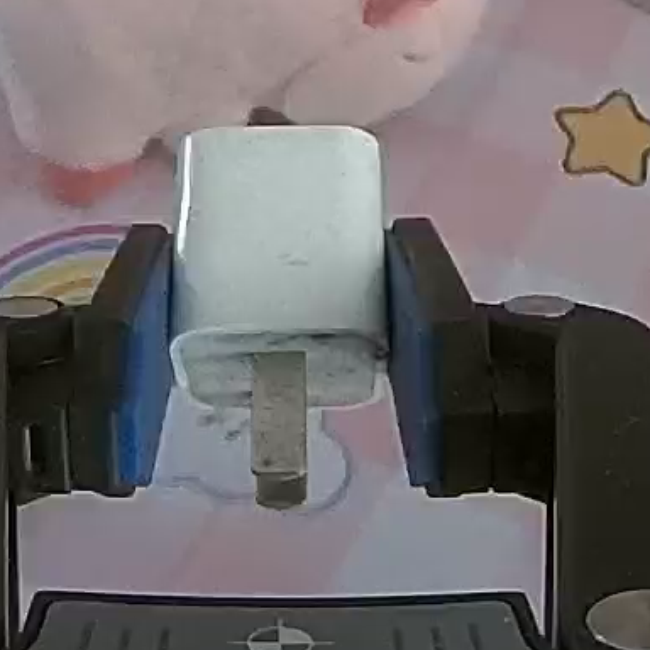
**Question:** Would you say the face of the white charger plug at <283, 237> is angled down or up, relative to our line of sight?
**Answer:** Up.

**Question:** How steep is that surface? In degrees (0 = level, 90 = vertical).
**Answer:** 3°.

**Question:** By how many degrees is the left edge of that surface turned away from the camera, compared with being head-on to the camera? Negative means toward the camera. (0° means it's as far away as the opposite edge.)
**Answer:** 4

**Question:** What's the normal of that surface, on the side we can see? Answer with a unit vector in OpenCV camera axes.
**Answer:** x=-0.03, y=-0.44, z=-0.90

